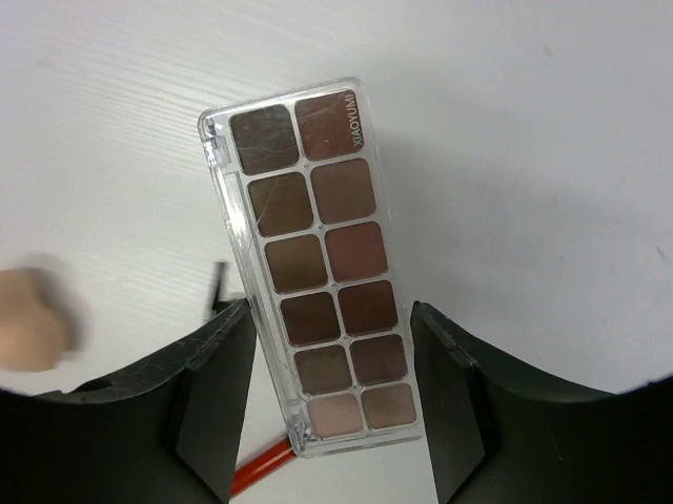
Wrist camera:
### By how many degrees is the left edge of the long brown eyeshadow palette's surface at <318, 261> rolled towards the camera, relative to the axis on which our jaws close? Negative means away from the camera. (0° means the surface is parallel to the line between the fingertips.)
1

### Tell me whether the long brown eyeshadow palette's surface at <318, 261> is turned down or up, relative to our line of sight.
down

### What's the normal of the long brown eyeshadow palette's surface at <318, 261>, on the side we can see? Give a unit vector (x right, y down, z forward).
(0.02, 0.23, -0.97)

